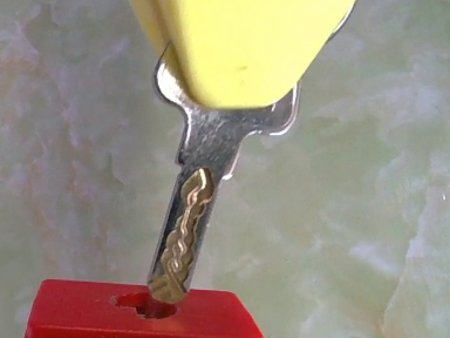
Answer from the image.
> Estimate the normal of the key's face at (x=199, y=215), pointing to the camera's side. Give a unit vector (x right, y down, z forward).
x=0.25, y=-0.07, z=-0.97
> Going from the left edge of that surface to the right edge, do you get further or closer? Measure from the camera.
Further
